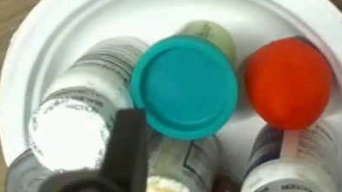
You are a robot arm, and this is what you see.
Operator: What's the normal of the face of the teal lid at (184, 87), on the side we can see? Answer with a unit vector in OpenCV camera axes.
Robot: x=-0.25, y=0.40, z=-0.88
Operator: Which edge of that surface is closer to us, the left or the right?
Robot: right
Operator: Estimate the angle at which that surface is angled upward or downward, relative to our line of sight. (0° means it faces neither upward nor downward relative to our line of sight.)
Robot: down by 24°
